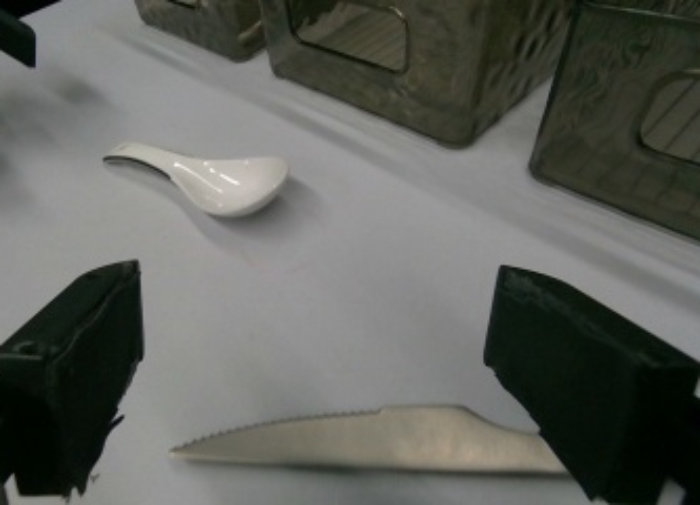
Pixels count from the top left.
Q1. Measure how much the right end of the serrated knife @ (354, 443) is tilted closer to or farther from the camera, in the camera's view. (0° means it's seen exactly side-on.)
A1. 2 degrees closer.

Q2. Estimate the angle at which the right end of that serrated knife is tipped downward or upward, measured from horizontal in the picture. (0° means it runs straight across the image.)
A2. 1 degree up.

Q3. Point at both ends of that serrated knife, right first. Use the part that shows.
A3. (559, 440) and (171, 444)

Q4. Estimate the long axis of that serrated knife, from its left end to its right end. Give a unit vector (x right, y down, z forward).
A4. x=1.00, y=-0.09, z=-0.01

